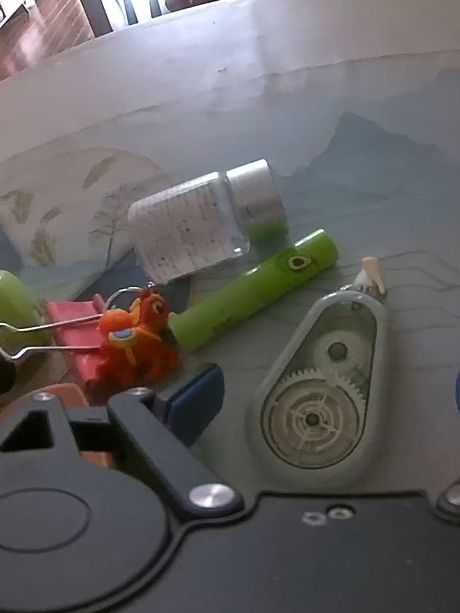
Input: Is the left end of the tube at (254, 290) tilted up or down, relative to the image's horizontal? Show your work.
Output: Ends: left (175, 339); right (334, 241)
Result: Down
